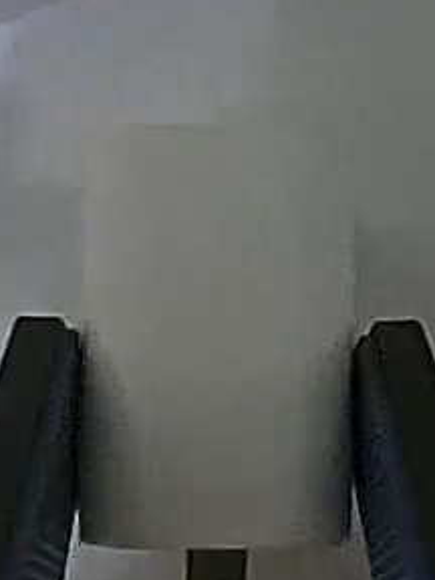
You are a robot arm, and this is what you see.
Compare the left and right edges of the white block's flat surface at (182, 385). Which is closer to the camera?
right
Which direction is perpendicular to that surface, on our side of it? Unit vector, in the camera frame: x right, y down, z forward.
[-0.19, -0.05, -0.98]
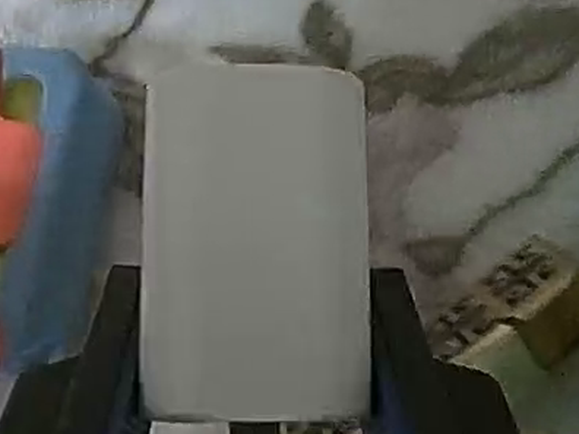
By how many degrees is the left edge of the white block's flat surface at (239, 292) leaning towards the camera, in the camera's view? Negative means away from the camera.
3
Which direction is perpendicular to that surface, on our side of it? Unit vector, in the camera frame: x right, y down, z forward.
[0.11, -0.21, -0.97]
